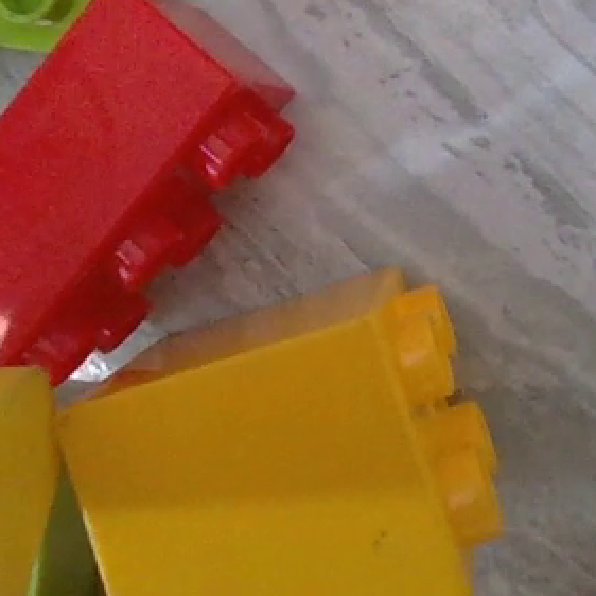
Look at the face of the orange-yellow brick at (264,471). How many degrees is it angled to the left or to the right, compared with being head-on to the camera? left by 15 degrees
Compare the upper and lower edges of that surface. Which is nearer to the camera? upper
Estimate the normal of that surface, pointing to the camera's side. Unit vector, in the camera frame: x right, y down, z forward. [-0.20, 0.18, -0.96]
